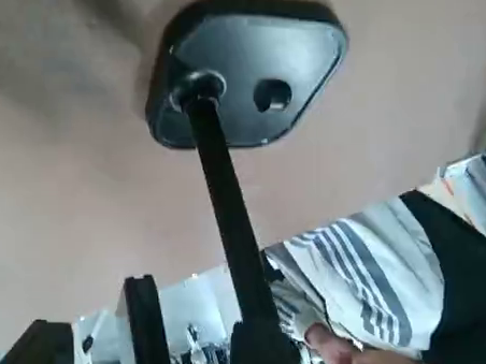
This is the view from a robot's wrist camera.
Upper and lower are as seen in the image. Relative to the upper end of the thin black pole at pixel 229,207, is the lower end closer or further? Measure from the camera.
closer
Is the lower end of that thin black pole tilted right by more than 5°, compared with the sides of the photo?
yes
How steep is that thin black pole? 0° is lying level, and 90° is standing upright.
87°
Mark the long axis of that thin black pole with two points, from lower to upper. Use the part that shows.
261,321 and 197,96
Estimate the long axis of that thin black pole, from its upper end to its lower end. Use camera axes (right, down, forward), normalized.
x=0.26, y=0.84, z=-0.47
